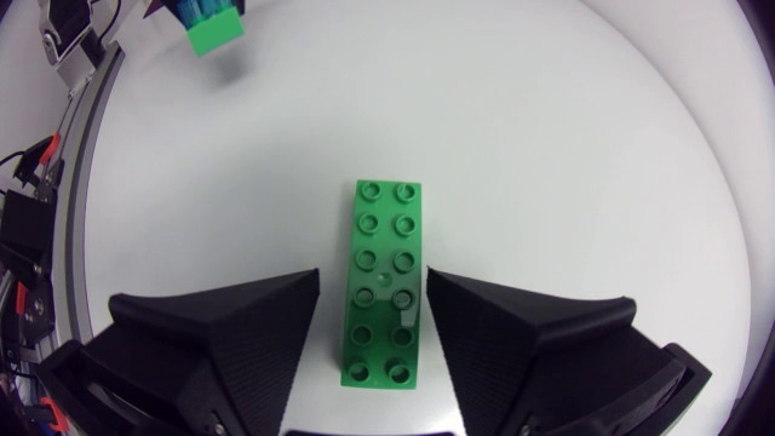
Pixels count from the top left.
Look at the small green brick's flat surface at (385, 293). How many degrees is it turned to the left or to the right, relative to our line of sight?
Right by 1°

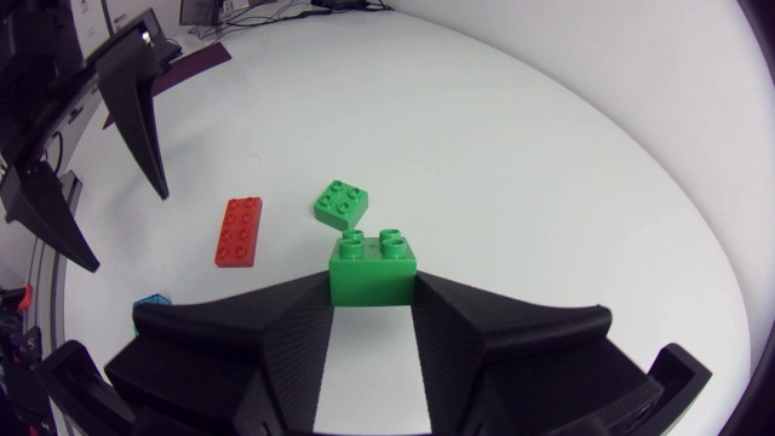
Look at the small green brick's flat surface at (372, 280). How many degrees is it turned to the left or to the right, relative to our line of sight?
Right by 1°

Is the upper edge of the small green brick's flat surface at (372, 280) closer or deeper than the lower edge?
Closer

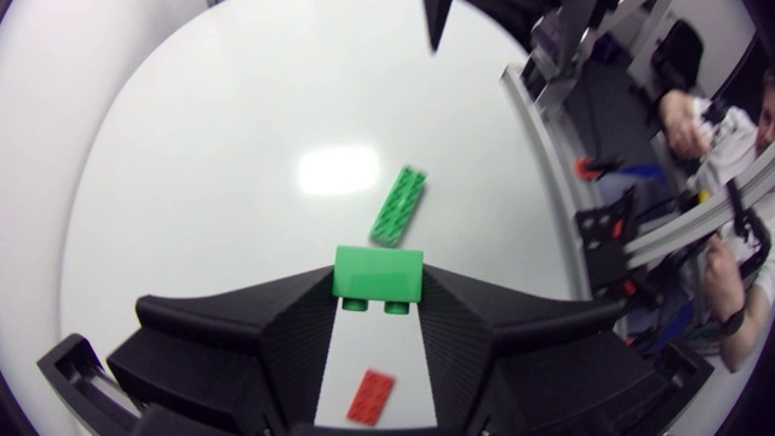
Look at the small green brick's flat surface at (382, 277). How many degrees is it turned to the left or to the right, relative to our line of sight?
Left by 2°

